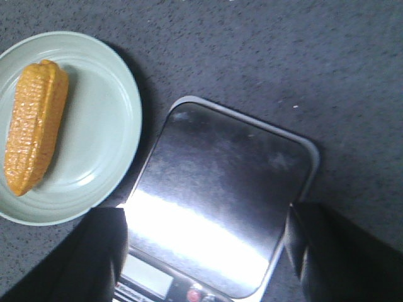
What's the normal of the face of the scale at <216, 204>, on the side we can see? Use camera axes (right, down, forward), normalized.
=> (-0.14, -0.09, -0.99)
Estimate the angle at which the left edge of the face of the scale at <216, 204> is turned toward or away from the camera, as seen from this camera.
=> 5° away
